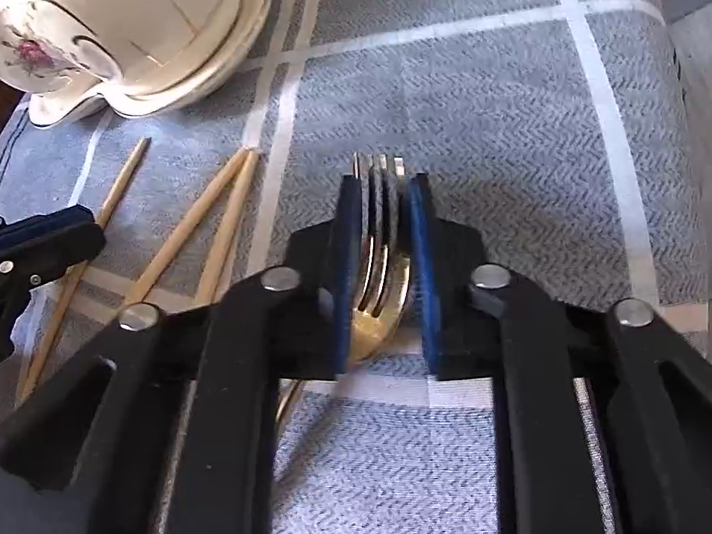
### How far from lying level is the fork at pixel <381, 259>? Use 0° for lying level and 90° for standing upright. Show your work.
Ends: lower <377, 363>; upper <385, 153>
Axis, upper to lower (right, down, forward): x=-0.03, y=0.97, z=0.25
Up: x=-0.37, y=-0.30, z=-0.88
Result: 30°.

